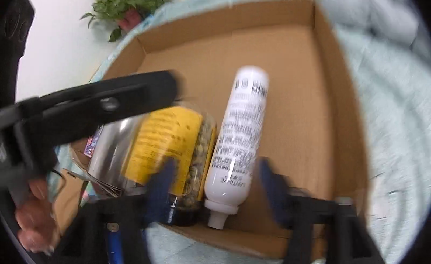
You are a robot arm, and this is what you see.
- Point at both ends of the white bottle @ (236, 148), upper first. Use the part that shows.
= (252, 66) and (216, 229)
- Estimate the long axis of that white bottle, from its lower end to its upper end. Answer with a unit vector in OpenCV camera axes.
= x=0.24, y=-0.91, z=0.33
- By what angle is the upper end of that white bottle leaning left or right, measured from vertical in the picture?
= Right by 12 deg
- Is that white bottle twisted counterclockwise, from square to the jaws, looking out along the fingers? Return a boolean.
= False
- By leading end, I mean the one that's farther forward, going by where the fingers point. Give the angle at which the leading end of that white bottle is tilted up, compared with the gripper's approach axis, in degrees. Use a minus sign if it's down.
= 49
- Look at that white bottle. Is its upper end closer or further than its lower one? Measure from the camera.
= Further
